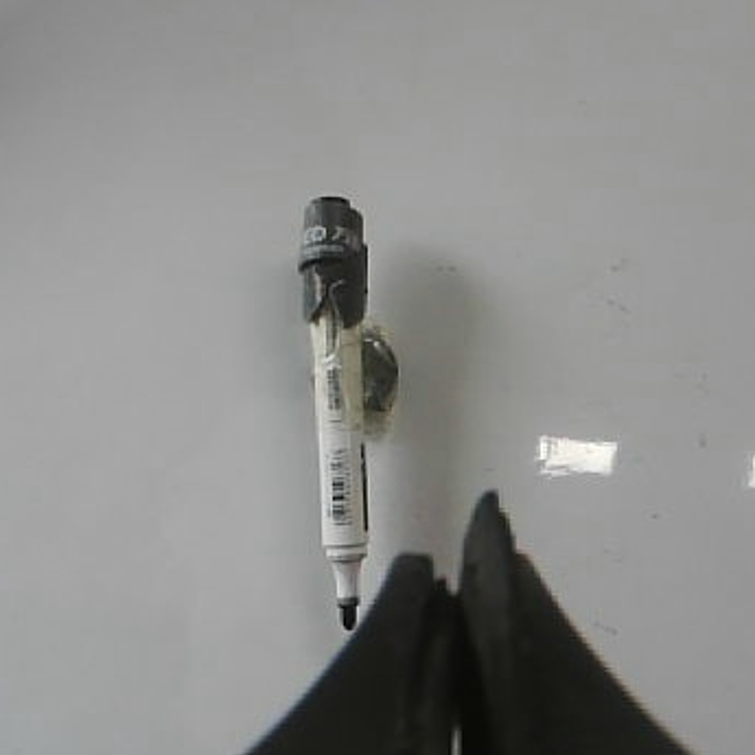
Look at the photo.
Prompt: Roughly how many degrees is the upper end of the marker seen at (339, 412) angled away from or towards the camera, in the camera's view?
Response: away from the camera by 3°

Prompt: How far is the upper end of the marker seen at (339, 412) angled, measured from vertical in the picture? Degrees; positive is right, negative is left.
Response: -2

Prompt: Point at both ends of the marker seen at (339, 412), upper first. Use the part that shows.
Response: (331, 197) and (347, 629)

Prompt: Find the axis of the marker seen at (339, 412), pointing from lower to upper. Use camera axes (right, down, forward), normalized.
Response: x=-0.04, y=-1.00, z=0.08

